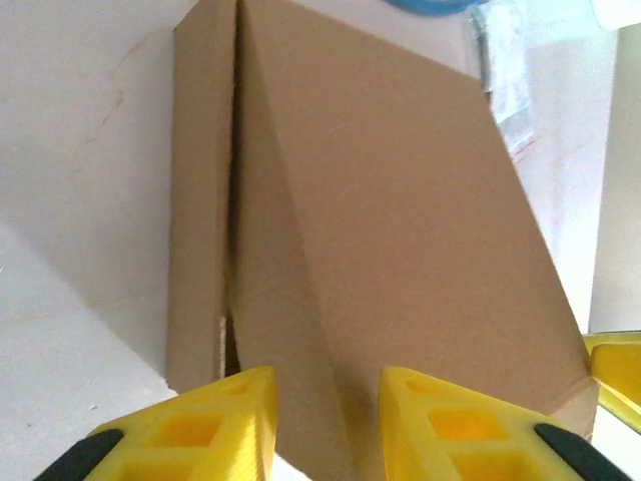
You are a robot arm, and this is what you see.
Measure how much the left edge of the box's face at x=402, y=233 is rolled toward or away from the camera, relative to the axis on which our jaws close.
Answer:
36 degrees toward
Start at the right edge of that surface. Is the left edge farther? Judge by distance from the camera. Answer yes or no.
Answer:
No
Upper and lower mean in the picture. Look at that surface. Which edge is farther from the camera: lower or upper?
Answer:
Upper
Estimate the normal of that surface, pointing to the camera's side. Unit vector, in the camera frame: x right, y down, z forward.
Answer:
[0.57, -0.31, -0.76]
